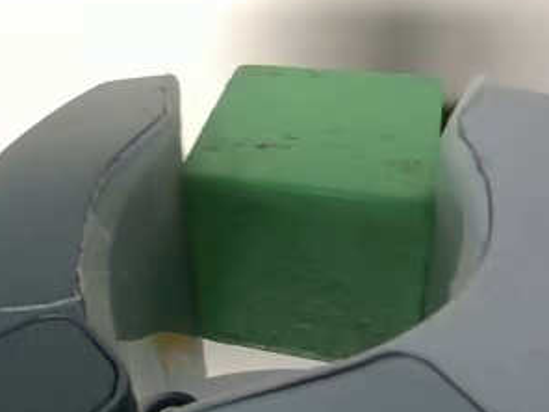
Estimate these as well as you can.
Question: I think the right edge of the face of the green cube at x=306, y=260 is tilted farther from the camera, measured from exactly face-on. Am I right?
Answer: no

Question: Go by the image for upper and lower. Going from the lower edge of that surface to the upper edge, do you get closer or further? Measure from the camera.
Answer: closer

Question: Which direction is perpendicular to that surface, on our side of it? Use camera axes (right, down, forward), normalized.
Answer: x=-0.19, y=0.52, z=-0.83

